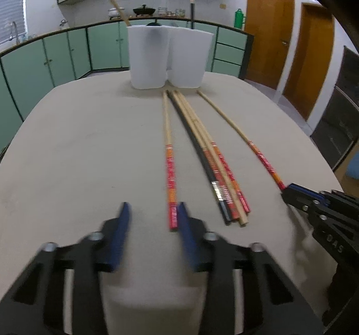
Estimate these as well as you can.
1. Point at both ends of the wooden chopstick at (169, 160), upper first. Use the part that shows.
(163, 91) and (173, 230)
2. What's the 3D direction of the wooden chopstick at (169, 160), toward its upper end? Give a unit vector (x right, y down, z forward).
[-0.09, -0.78, 0.62]
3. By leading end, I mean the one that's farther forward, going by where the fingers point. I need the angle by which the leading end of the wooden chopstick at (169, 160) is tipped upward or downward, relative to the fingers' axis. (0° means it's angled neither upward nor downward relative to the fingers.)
up by 36°
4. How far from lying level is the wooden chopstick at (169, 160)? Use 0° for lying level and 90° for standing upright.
0°
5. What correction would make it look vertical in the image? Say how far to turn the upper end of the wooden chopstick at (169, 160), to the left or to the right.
turn it right by 4°
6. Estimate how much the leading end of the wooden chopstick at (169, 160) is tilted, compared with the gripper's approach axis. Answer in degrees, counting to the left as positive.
-1
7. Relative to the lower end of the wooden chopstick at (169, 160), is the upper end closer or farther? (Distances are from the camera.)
farther
